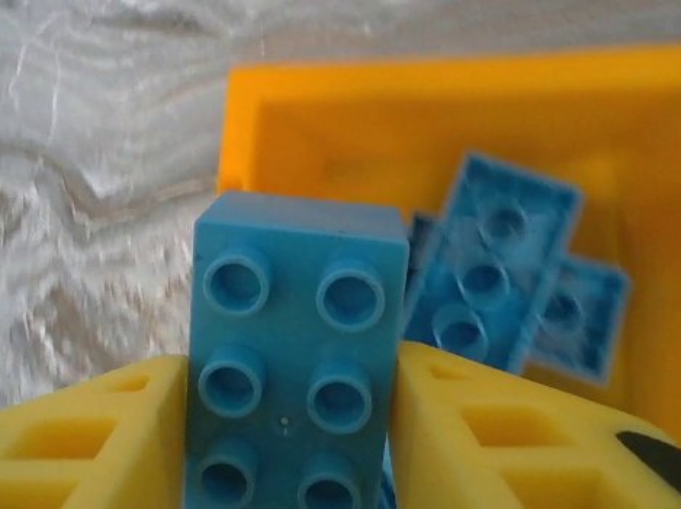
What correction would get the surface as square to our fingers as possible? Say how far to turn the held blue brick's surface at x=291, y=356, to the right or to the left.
turn it to the right by 4°

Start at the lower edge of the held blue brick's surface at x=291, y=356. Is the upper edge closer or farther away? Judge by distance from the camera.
closer

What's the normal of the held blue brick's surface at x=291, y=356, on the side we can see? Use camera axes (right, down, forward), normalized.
x=0.03, y=0.29, z=-0.96

